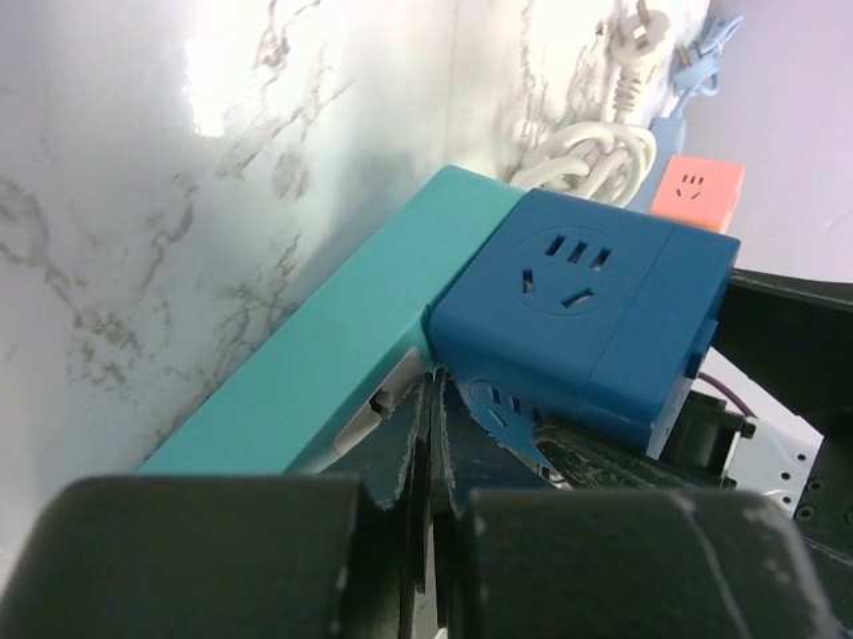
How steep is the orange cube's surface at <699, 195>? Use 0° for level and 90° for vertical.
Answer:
89°
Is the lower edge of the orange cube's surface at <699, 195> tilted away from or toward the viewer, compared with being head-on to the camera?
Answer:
toward the viewer
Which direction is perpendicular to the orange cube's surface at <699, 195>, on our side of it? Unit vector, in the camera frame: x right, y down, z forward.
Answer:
[-0.37, -0.39, -0.84]
